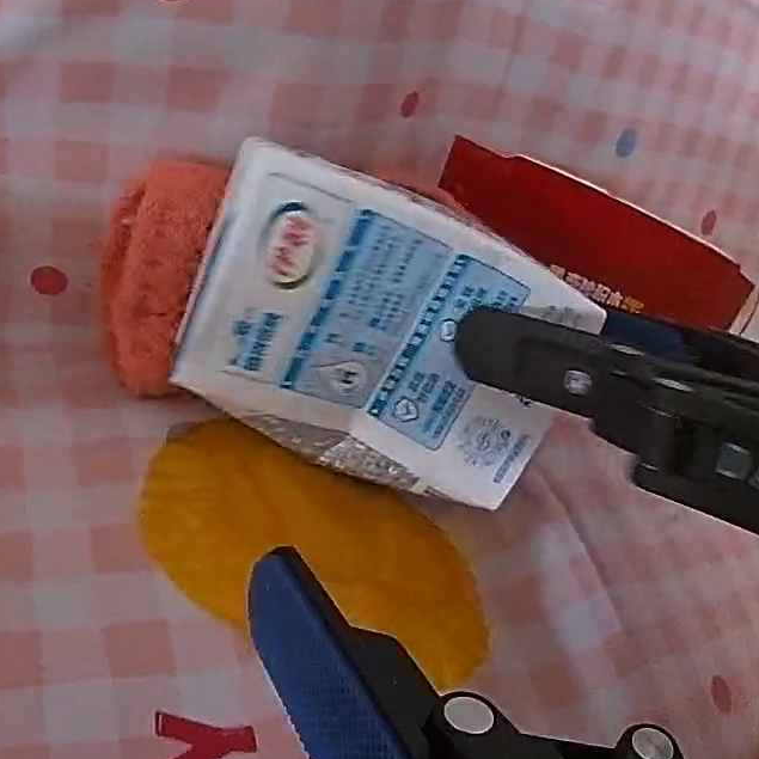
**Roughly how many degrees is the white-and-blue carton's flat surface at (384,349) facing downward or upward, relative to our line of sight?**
Down by 26 degrees.

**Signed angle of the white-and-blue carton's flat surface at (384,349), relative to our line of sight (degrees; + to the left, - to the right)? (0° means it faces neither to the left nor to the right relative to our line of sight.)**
-10

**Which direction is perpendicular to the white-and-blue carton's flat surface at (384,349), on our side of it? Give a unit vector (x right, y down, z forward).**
[0.15, 0.46, -0.87]

